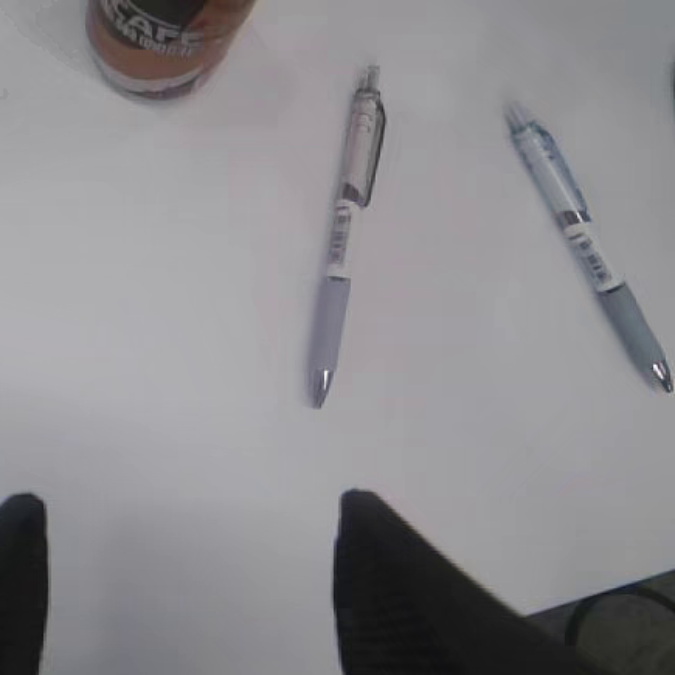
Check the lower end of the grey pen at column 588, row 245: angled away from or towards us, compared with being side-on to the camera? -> away
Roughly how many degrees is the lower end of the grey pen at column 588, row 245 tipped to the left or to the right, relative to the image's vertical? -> right by 28°
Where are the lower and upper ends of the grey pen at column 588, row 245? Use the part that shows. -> column 666, row 393 and column 513, row 104
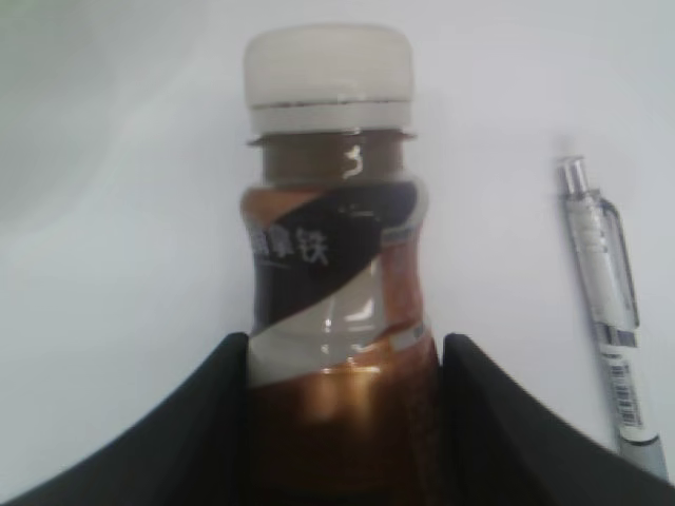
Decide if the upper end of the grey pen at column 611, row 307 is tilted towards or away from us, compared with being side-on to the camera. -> towards
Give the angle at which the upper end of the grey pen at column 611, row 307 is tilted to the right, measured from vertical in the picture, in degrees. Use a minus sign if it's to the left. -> -12
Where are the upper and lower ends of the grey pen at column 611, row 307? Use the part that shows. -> column 579, row 154 and column 647, row 479
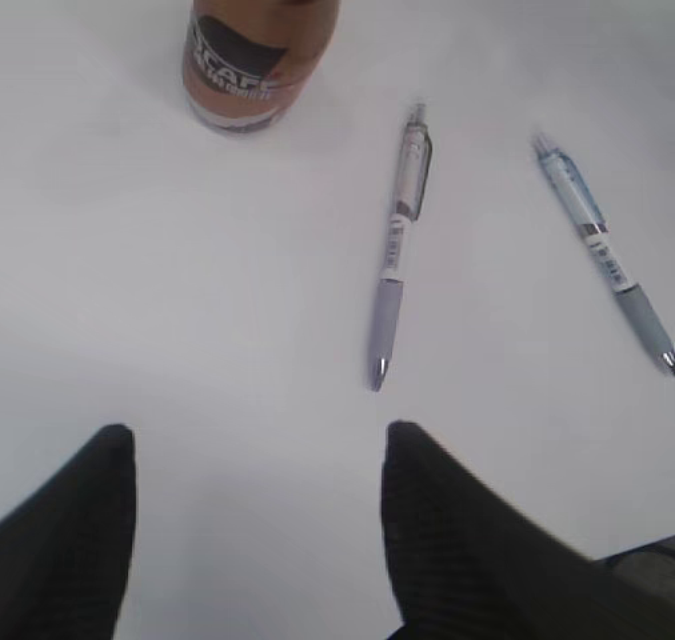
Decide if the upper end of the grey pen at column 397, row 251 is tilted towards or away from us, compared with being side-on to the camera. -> away
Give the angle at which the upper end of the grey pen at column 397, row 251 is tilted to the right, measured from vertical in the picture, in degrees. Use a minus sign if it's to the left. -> 10
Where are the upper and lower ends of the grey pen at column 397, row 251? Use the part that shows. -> column 424, row 104 and column 371, row 390
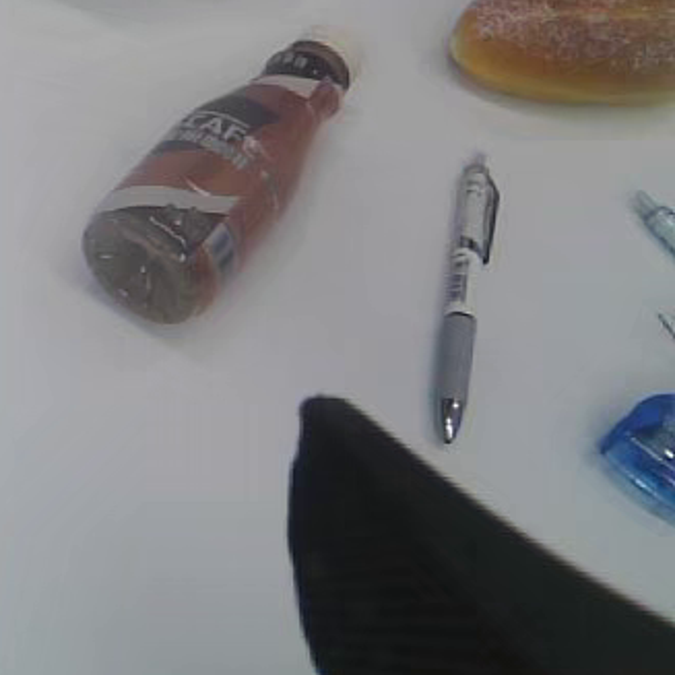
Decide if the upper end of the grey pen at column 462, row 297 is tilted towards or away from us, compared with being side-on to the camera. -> away
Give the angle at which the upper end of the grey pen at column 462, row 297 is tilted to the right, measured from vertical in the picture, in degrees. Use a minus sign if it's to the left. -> 8
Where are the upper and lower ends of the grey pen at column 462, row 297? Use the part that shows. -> column 484, row 156 and column 442, row 440
